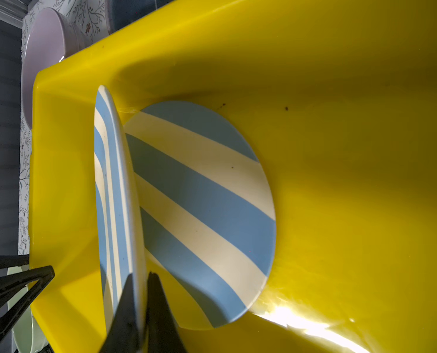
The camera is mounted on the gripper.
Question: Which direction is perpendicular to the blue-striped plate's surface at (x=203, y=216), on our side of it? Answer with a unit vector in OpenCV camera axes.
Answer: (-0.42, 0.05, -0.90)

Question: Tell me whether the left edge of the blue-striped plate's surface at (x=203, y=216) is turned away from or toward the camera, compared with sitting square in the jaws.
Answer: away

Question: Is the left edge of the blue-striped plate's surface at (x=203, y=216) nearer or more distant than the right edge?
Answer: more distant

